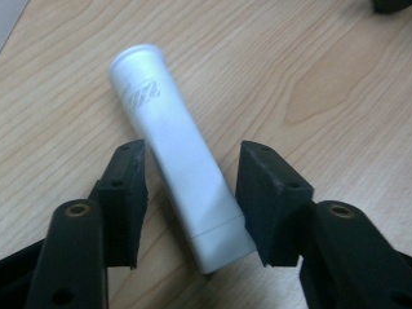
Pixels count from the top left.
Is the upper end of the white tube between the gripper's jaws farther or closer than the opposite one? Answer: Farther.
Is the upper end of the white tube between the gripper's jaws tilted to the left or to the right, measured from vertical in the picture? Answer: Left.
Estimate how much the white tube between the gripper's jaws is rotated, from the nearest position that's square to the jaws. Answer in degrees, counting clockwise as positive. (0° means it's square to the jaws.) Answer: -30
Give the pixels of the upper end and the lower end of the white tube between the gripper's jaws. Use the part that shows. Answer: (125, 50) and (234, 260)
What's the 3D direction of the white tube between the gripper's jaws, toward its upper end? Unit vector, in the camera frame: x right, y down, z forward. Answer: x=-0.47, y=-0.87, z=0.16
